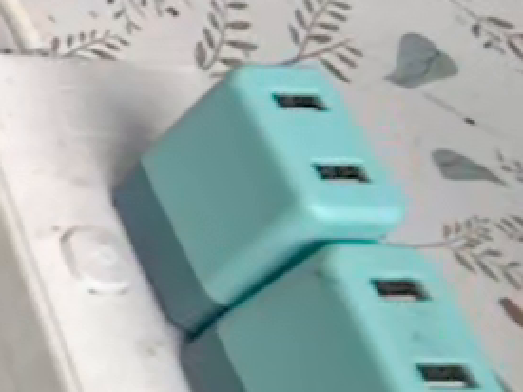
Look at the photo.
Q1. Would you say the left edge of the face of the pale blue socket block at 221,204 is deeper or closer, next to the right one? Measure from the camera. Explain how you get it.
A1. Normal (right, down, forward): [-0.72, 0.00, -0.69]
Result: Deeper

